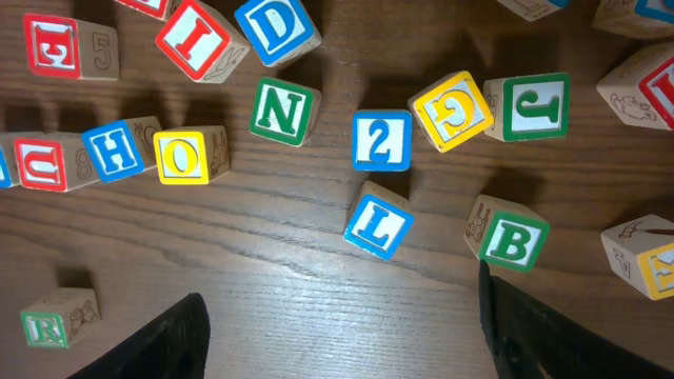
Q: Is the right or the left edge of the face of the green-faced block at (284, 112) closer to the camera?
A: right
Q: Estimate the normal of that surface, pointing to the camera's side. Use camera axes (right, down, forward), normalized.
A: x=-0.09, y=0.27, z=-0.96
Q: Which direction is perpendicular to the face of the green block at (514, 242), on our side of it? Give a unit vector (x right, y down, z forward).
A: x=-0.11, y=0.25, z=-0.96
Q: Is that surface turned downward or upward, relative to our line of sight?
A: down
